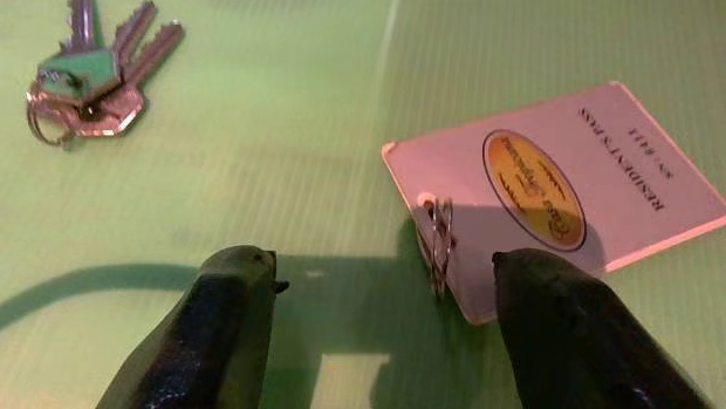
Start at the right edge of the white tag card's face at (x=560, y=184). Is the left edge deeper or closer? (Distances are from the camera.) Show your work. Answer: Normal (right, down, forward): x=0.09, y=-0.51, z=-0.85
Result: Closer.
